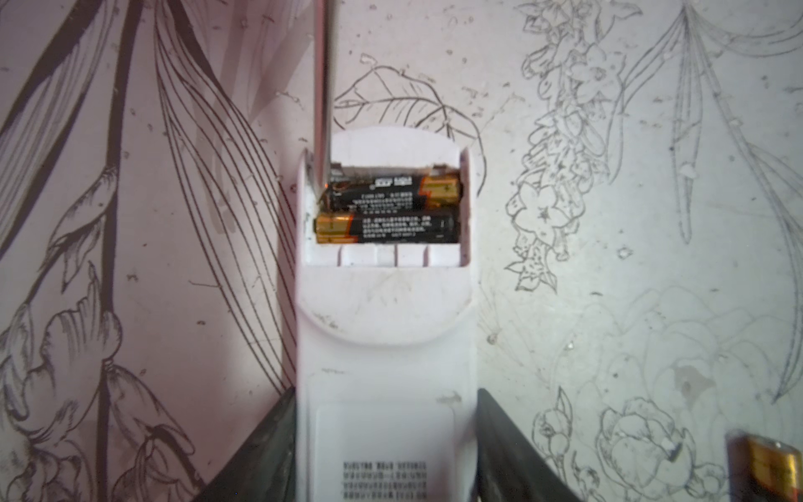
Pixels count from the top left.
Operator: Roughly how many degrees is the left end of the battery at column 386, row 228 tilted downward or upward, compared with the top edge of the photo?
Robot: 0°.
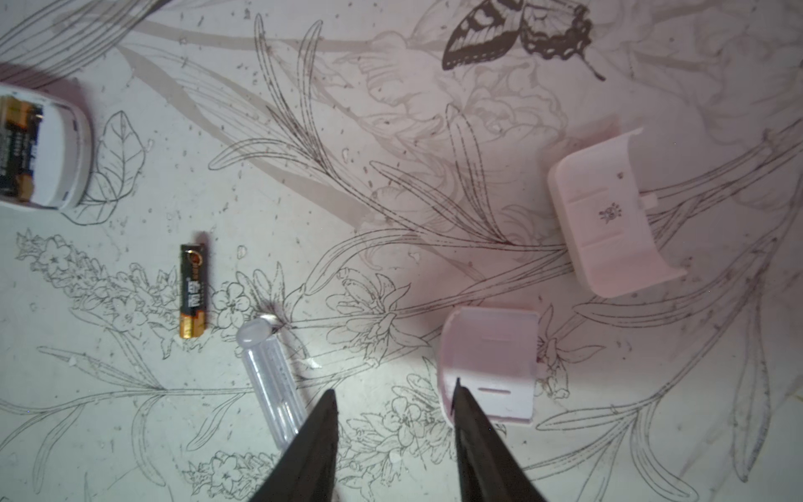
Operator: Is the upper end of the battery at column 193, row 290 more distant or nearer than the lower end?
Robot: Nearer.
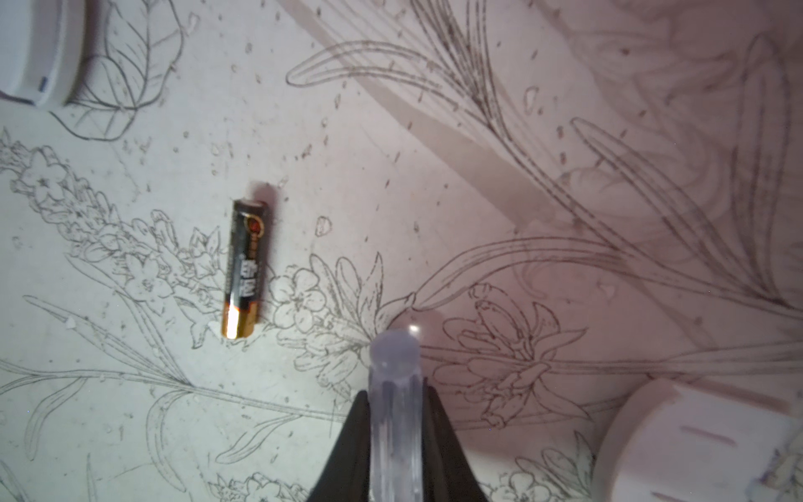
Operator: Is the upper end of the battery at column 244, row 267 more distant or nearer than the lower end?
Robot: Nearer.
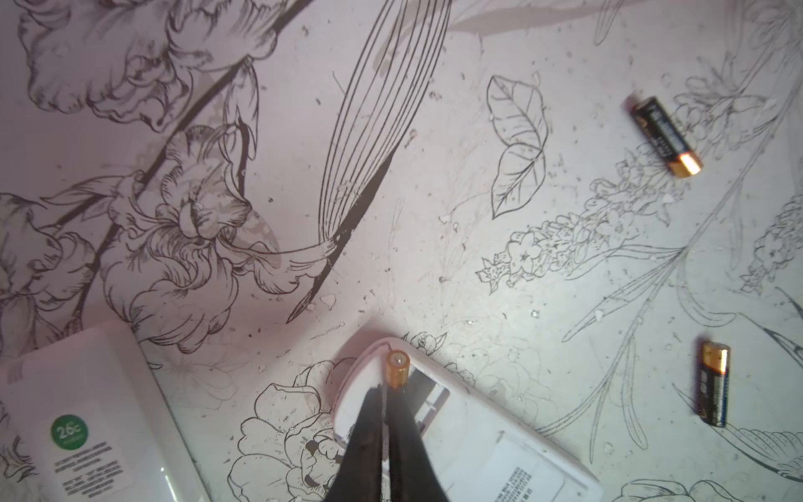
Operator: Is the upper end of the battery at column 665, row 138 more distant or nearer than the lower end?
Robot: Nearer.
